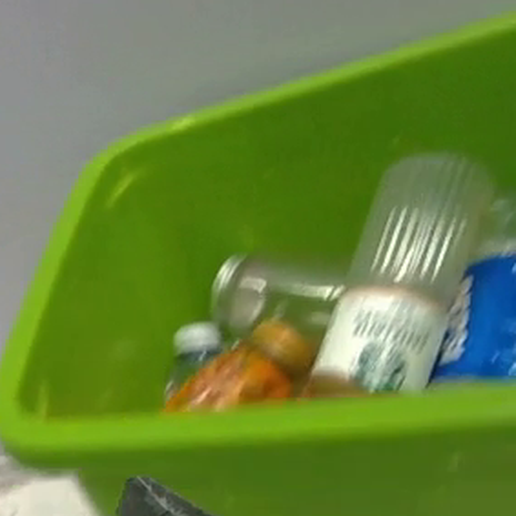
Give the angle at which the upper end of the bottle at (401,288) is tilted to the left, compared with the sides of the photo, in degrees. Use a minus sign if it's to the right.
-19
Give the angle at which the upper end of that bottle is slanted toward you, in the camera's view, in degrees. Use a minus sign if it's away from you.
-30
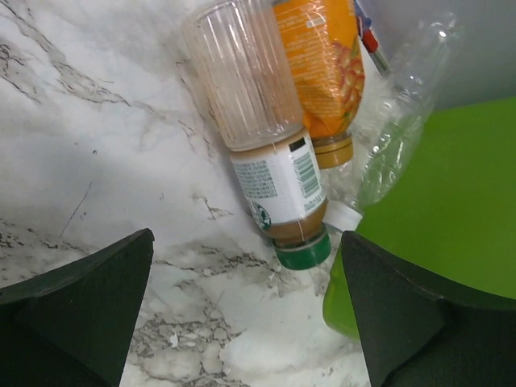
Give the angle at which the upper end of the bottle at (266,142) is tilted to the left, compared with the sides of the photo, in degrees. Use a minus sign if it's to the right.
18
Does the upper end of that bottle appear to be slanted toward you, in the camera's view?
yes
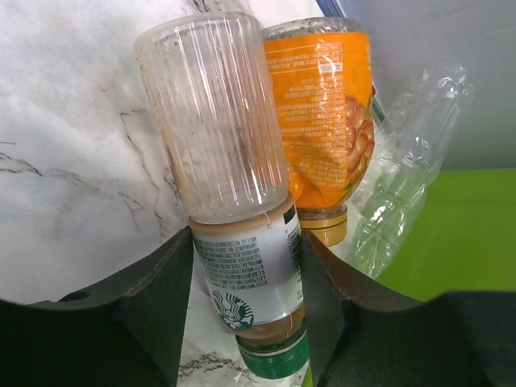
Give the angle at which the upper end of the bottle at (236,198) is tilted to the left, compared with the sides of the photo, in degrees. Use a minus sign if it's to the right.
13
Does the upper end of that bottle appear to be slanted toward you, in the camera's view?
yes
